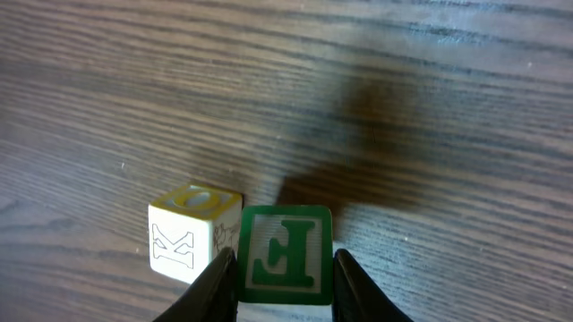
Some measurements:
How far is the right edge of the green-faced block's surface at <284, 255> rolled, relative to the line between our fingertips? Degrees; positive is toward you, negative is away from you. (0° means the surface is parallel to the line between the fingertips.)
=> 5
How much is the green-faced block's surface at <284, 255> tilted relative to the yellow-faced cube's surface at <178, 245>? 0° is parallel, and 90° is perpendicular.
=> 39°
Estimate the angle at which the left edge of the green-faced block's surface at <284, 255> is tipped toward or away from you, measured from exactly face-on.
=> 5° away from me
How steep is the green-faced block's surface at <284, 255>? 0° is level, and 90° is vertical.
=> 41°
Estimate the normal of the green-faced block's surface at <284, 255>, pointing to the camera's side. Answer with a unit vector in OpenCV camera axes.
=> (-0.09, -0.43, -0.90)
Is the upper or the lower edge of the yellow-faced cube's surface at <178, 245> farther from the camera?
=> the lower edge
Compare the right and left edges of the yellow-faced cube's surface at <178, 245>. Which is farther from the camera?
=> the left edge
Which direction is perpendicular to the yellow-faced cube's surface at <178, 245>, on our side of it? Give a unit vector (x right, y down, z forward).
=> (-0.30, 0.21, -0.93)
